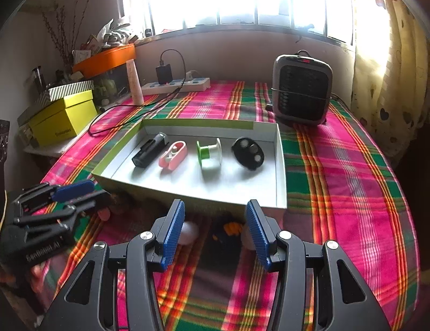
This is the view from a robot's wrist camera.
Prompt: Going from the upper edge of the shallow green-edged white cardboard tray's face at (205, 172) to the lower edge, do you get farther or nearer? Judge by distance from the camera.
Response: Nearer

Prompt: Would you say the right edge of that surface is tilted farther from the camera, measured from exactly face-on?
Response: No

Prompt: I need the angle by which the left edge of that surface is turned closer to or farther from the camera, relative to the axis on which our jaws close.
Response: Farther by 5°

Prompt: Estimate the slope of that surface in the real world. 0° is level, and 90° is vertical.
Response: 1°

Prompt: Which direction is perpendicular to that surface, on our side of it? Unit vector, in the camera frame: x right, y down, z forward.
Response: [-0.07, -0.70, -0.71]

